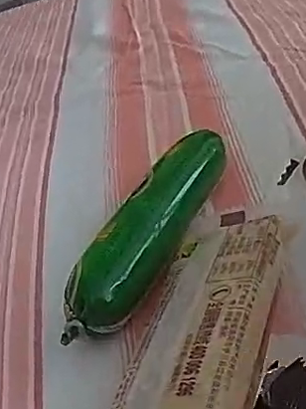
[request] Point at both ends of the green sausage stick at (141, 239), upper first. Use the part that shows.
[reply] (217, 133) and (72, 350)
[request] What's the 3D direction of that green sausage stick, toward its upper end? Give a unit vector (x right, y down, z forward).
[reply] [0.43, -0.63, 0.65]
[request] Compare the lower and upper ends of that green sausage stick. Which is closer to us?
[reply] Lower
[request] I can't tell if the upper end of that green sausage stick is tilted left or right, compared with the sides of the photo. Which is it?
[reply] Right
